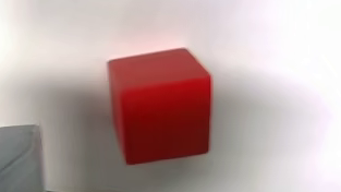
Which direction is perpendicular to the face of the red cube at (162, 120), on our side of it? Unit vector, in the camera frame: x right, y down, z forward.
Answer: (0.28, 0.37, -0.88)
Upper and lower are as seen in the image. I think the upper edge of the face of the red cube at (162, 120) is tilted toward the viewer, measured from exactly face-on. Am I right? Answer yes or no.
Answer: yes
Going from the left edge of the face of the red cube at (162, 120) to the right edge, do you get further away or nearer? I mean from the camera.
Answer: further away
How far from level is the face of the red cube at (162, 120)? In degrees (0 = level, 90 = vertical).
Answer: 2 degrees
